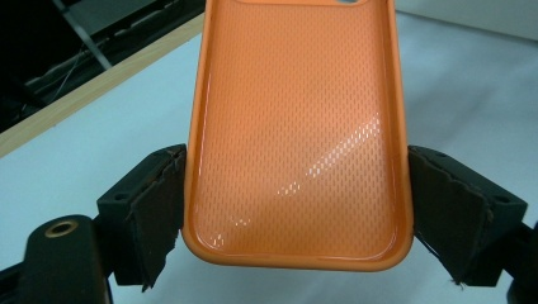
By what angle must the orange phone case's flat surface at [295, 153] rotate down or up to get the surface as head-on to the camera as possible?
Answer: Turn it 15° down.
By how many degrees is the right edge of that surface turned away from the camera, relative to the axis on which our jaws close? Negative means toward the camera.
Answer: -2
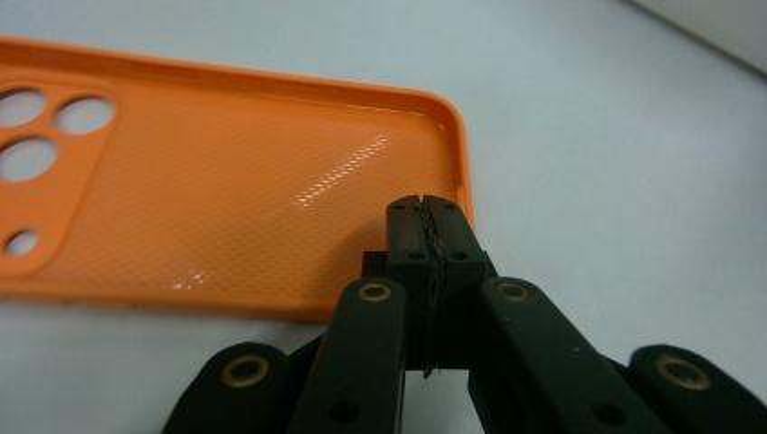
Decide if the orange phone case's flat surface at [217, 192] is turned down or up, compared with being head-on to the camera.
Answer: Up.
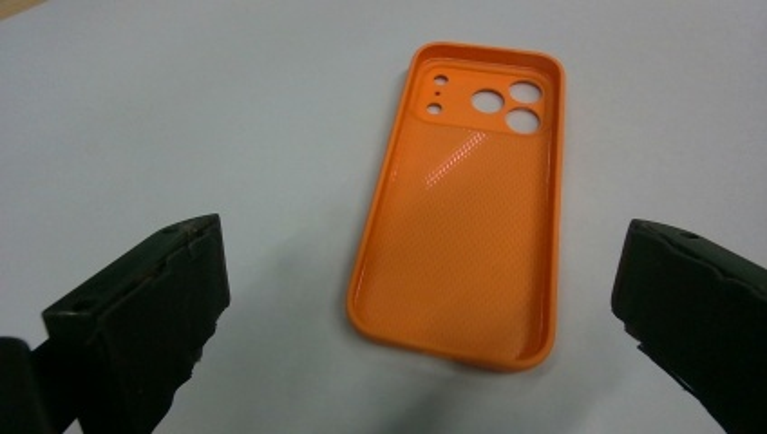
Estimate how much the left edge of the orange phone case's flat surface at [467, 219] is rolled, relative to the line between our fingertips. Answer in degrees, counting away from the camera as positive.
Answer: 3
